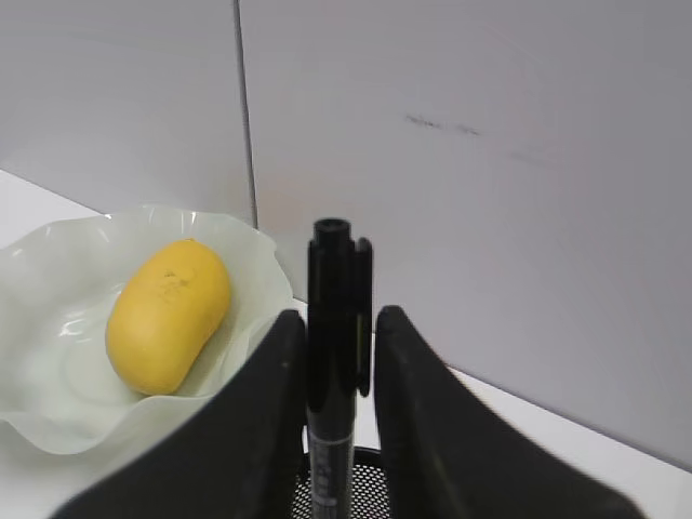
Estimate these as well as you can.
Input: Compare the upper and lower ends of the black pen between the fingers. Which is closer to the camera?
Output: upper
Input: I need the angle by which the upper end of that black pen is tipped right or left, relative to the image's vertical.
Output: right by 3°
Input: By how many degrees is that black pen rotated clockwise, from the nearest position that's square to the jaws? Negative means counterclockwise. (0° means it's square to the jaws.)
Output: 3
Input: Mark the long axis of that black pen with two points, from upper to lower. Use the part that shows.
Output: column 345, row 219 and column 328, row 518
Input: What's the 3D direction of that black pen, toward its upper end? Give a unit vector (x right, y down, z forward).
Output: (0.05, -0.94, -0.35)
